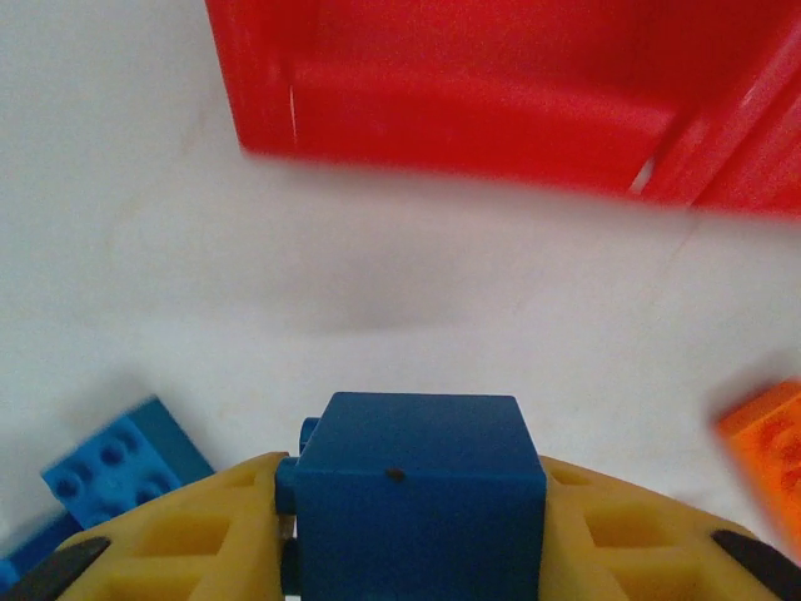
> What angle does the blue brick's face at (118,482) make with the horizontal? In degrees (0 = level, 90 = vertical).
3°.
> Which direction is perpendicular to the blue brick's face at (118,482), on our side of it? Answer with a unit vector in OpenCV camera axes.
(0.05, 0.03, -1.00)
